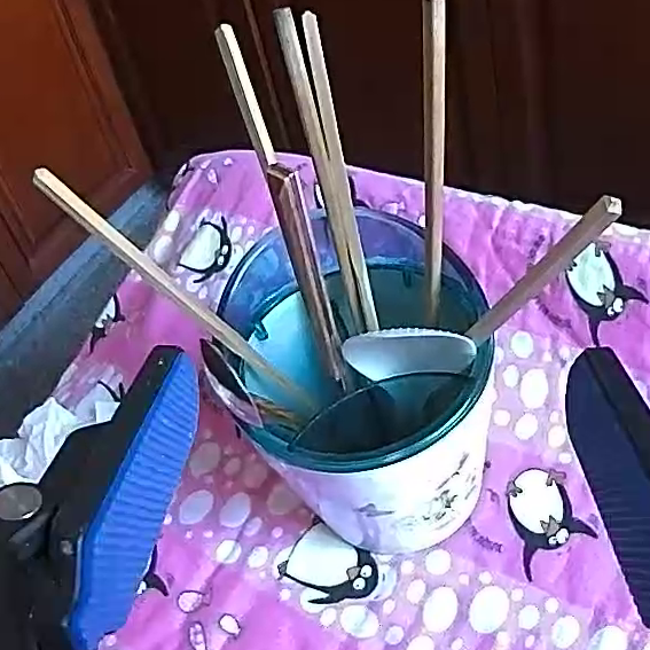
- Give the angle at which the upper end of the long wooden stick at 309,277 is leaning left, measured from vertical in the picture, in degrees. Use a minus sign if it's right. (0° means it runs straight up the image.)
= 15
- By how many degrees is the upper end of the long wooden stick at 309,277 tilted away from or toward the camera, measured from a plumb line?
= Toward by 4°
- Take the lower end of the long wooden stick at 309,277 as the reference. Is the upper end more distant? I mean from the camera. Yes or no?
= No
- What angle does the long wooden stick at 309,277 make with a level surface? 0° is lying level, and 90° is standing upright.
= 86°
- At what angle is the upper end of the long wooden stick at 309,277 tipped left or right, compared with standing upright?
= Right by 2°
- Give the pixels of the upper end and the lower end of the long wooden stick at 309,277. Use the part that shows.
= 279,162 and 341,391
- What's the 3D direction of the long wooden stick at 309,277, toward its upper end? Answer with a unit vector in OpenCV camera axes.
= [-0.17, -0.63, -0.76]
